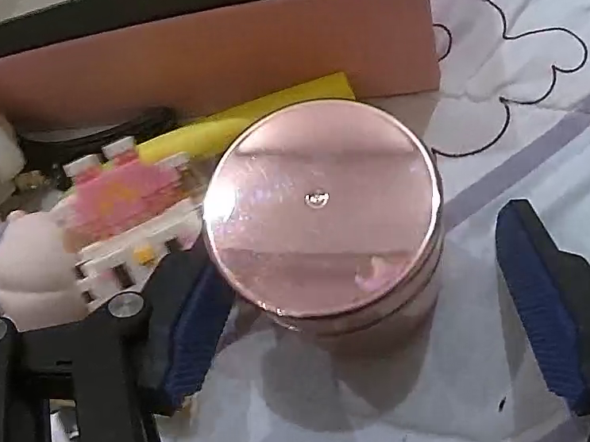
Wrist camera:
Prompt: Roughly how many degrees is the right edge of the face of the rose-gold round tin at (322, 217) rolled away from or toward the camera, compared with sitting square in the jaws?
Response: 4° toward

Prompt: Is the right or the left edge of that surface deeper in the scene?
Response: Left

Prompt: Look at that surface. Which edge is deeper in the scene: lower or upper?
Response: Upper

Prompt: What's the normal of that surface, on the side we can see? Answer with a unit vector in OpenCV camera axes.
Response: x=-0.21, y=-0.28, z=-0.94

